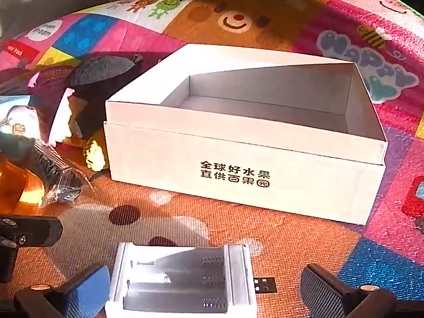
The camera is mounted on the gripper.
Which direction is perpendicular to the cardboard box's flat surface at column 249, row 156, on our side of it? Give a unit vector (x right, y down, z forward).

x=-0.25, y=0.45, z=-0.86

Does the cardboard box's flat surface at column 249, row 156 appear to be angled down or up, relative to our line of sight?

Down

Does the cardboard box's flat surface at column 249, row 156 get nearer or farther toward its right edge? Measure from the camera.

Nearer

